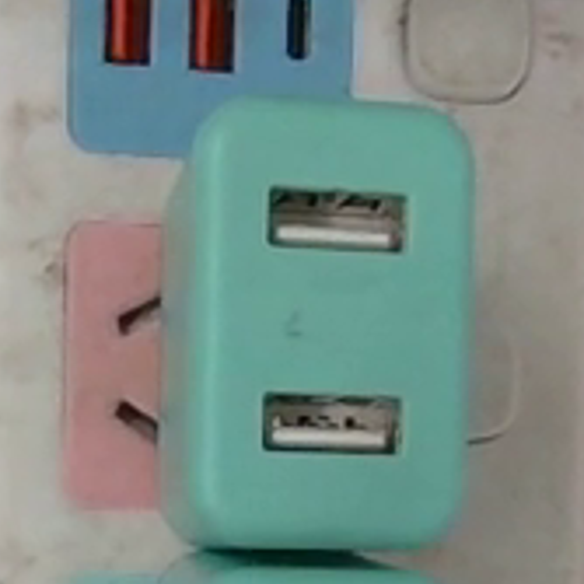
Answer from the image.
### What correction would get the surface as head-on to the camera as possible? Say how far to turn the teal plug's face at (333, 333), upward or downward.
turn it down by 8 degrees

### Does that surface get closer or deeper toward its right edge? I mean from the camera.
deeper

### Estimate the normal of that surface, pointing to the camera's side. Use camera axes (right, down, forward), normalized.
(0.16, -0.16, -0.97)

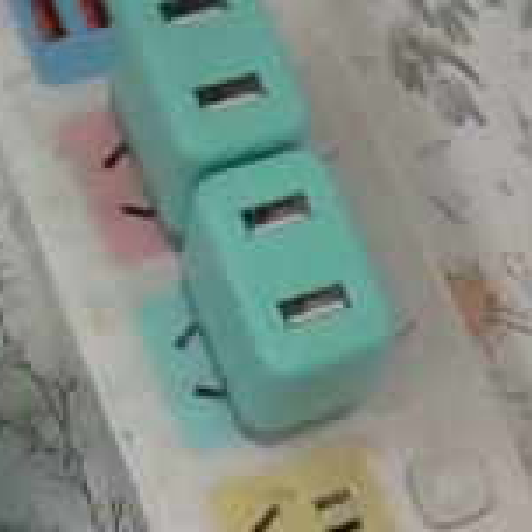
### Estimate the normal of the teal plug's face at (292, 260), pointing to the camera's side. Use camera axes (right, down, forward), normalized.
(0.09, -0.38, -0.92)

